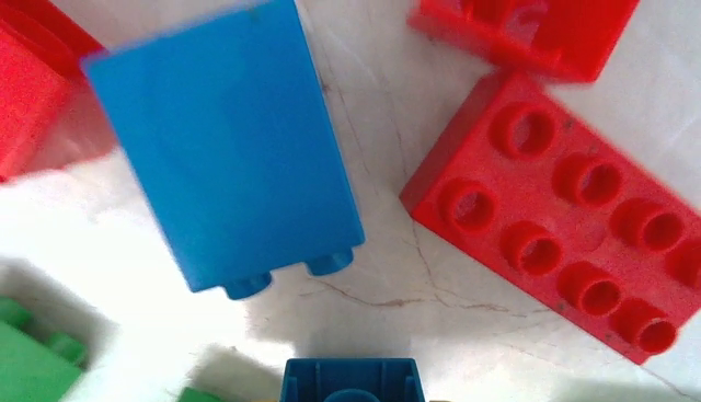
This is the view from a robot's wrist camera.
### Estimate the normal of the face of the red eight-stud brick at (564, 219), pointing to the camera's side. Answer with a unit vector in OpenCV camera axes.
[0.01, 0.22, -0.98]

